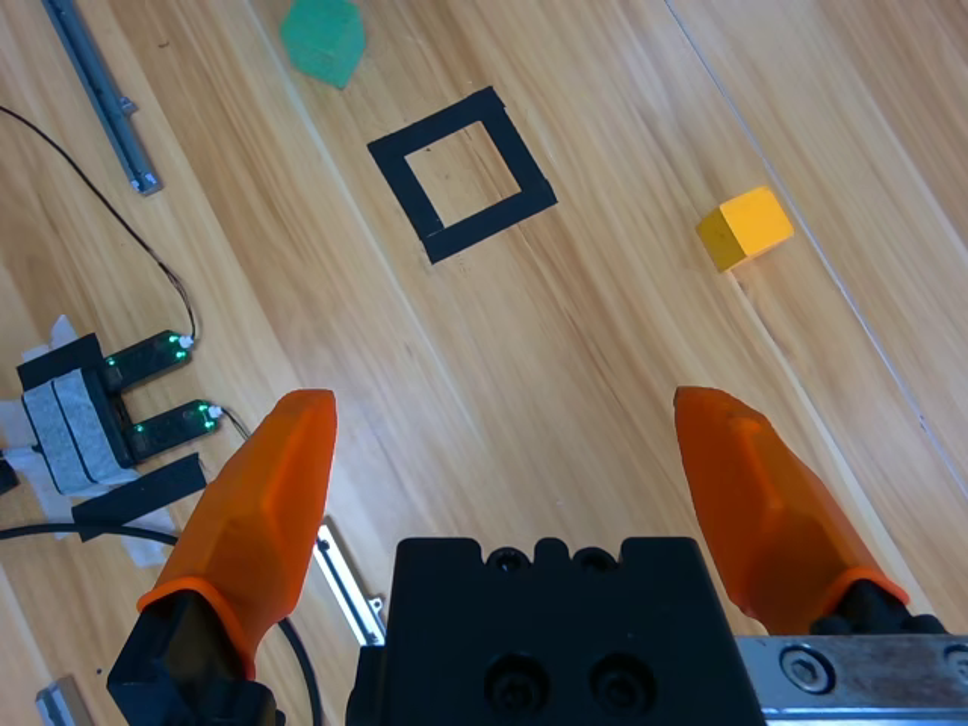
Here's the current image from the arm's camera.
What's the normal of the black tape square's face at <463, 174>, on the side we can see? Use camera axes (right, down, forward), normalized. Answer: x=0.04, y=-0.13, z=-0.99
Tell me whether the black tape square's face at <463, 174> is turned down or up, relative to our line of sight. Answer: up
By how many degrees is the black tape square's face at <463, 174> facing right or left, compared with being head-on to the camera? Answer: right by 1°
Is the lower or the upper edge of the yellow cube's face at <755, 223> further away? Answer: the upper edge
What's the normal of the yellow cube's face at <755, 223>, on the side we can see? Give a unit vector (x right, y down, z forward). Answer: x=0.05, y=-0.14, z=-0.99
